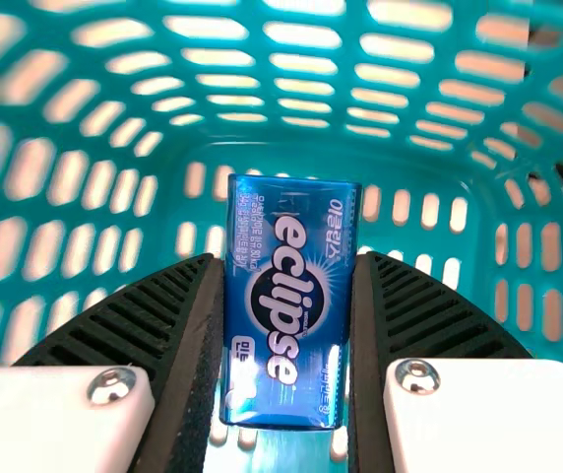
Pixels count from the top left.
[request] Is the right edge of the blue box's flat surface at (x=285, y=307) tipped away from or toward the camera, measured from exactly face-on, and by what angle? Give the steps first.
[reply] Normal (right, down, forward): (-0.07, 0.05, -1.00)
Result: 3 deg toward.
